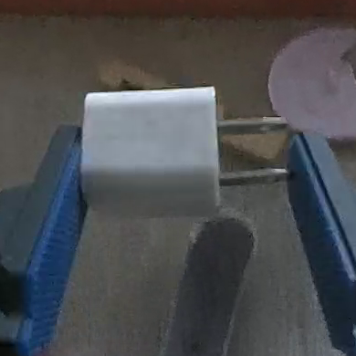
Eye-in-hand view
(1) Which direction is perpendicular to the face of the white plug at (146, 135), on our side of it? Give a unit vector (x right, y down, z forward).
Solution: (-0.09, -0.30, -0.95)
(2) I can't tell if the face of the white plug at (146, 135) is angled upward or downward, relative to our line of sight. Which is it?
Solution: Up
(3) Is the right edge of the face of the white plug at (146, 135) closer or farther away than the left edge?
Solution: Closer
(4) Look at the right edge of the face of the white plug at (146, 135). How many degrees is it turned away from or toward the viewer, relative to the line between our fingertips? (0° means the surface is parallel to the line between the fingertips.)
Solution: Toward by 5 degrees
